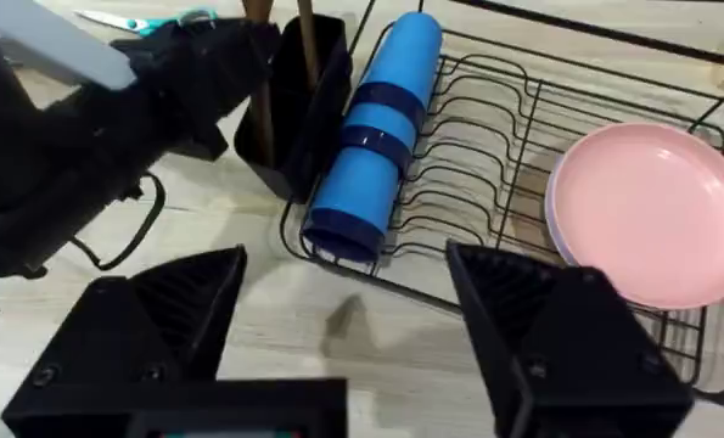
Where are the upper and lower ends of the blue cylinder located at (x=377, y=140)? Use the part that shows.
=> (x=426, y=14) and (x=333, y=254)
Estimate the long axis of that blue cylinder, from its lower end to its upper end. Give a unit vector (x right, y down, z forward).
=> x=0.34, y=-0.89, z=0.29
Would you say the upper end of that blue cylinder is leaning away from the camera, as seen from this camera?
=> yes
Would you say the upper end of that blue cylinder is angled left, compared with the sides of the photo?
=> no
